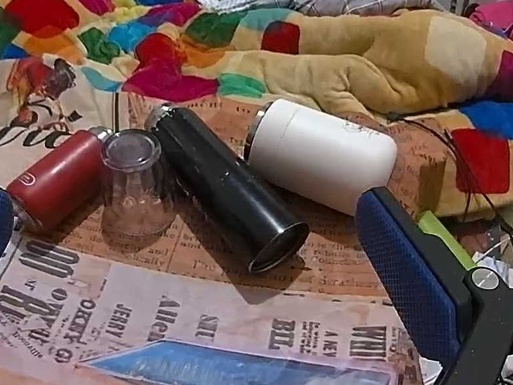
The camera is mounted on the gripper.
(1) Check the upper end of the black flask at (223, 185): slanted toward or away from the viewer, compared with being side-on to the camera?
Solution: away from the viewer
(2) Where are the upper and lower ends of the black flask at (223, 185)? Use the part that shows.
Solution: (156, 111) and (291, 258)
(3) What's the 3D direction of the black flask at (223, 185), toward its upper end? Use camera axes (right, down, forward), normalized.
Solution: [-0.61, -0.62, 0.49]
